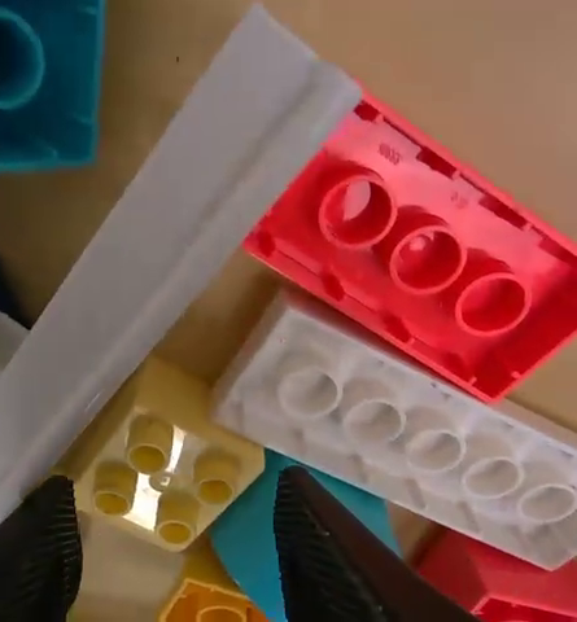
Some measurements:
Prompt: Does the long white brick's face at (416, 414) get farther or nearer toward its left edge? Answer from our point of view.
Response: nearer

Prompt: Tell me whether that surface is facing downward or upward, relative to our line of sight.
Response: down

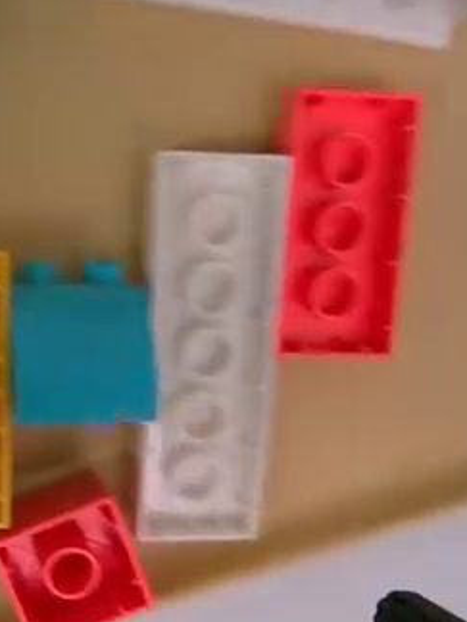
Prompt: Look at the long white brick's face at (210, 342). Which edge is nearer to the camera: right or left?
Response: left

